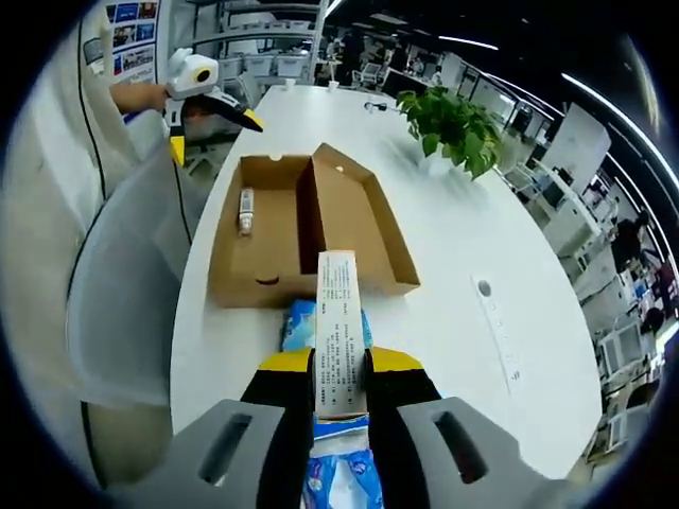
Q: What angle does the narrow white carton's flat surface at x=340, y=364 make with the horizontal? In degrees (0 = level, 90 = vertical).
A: 11°
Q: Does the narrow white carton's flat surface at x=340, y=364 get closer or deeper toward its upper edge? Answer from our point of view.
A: deeper
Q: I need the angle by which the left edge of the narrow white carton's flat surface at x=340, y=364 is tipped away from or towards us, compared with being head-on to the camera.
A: towards by 2°
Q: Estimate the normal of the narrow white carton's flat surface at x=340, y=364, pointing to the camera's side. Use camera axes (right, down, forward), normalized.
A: x=0.04, y=-0.71, z=-0.70
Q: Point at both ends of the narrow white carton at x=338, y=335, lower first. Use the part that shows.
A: x=341, y=418 and x=335, y=251
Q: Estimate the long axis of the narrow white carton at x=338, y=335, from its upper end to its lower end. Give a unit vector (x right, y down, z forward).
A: x=0.03, y=0.72, z=-0.69
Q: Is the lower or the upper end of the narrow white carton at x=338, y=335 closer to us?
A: lower
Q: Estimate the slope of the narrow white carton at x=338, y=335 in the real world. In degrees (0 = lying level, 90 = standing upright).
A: 7°
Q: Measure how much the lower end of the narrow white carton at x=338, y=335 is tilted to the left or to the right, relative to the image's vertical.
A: right by 2°
